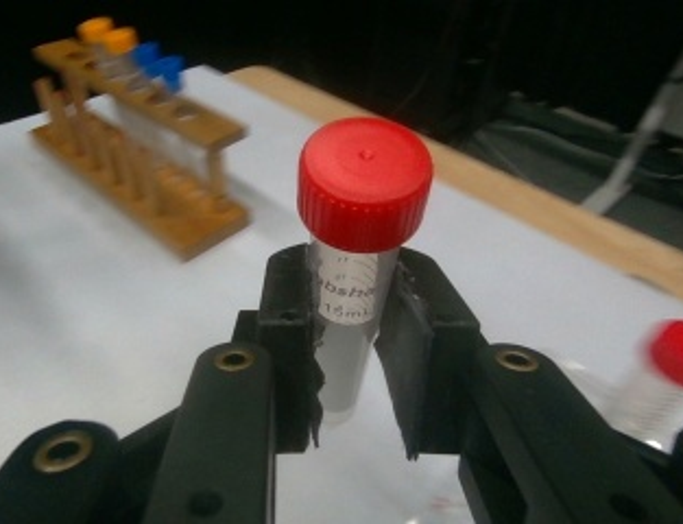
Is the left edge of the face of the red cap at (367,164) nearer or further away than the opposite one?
nearer

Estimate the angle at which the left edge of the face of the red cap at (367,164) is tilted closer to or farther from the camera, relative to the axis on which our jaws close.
0 degrees

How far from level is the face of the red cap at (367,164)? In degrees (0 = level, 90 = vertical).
16 degrees

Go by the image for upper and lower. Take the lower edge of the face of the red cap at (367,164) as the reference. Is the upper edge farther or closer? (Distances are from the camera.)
farther

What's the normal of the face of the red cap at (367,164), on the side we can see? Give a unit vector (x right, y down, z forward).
(0.09, -0.51, -0.85)

